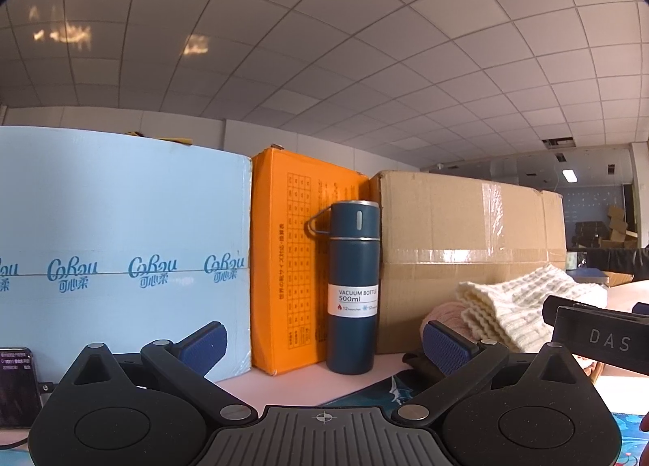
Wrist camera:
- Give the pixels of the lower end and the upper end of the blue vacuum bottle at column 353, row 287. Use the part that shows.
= column 353, row 374 and column 352, row 200
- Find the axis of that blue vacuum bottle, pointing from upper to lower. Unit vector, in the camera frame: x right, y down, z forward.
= [0.01, 1.00, -0.05]
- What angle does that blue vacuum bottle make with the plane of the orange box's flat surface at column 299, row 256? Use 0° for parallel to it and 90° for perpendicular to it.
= 0°.
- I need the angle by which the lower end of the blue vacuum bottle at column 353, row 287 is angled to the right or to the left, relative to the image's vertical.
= 0°.
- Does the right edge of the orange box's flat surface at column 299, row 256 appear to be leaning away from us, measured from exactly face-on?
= Yep.
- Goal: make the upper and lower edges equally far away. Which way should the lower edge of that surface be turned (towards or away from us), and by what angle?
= 0°.
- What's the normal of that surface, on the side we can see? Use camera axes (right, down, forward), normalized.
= [0.70, -0.05, -0.71]
